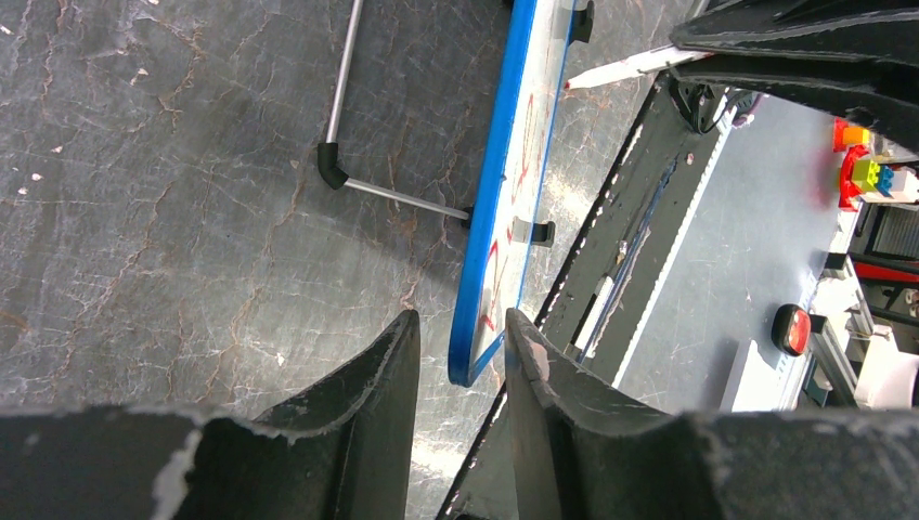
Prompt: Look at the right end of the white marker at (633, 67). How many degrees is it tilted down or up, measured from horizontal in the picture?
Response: up by 15°

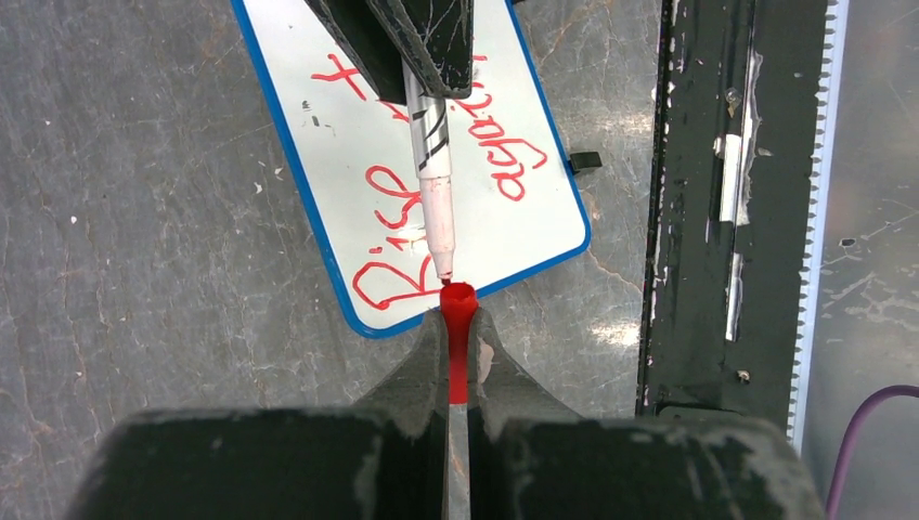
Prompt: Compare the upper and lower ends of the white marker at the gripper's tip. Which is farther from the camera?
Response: the lower end

